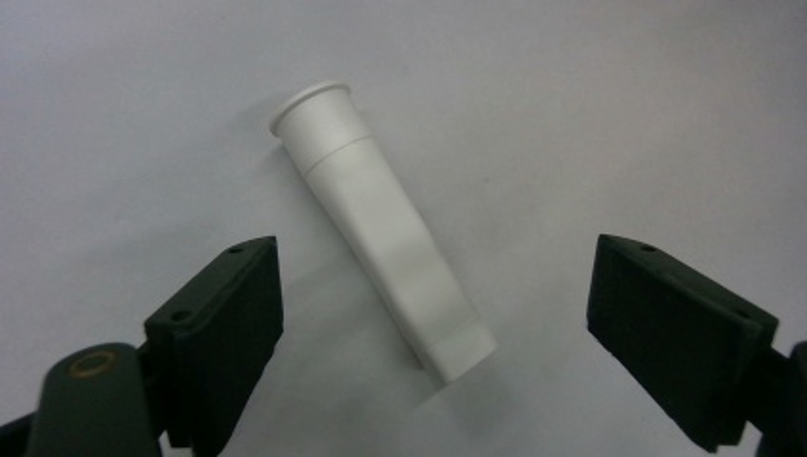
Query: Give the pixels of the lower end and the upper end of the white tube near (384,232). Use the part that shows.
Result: (468,370) and (299,92)
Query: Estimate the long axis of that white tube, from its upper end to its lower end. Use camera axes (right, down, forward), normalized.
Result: (0.52, 0.85, -0.01)
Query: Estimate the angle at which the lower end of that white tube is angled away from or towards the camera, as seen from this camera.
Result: 2° towards
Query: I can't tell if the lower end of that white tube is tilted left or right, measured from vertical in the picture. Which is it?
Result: Right
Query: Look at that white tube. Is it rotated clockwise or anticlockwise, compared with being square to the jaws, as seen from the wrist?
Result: Anticlockwise
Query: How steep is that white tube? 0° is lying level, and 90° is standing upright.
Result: 1°
